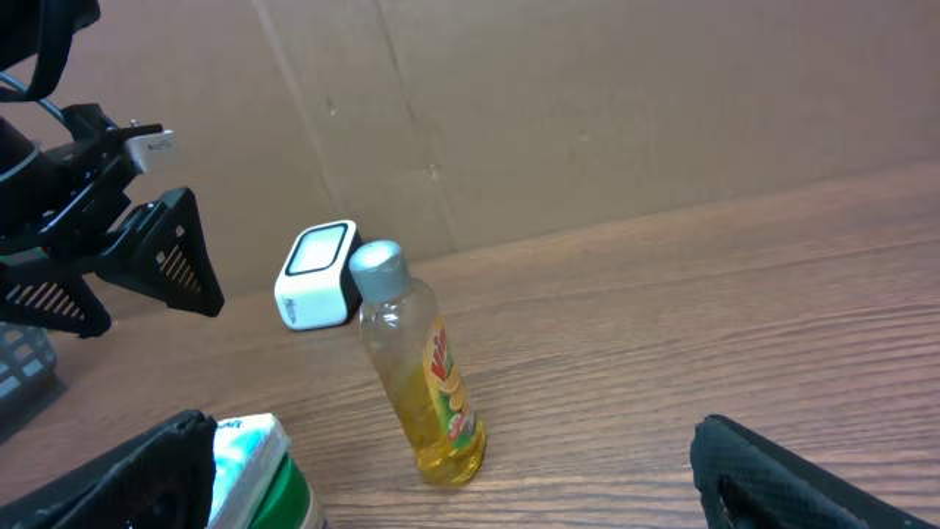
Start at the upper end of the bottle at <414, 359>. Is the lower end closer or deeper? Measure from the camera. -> deeper
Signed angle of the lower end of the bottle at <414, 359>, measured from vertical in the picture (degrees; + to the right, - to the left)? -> 21
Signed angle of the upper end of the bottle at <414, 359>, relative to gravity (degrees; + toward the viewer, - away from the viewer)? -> -6
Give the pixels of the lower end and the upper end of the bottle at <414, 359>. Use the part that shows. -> <461, 484> and <370, 242>
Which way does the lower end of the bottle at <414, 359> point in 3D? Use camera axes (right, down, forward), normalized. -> (0.28, 0.91, 0.32)
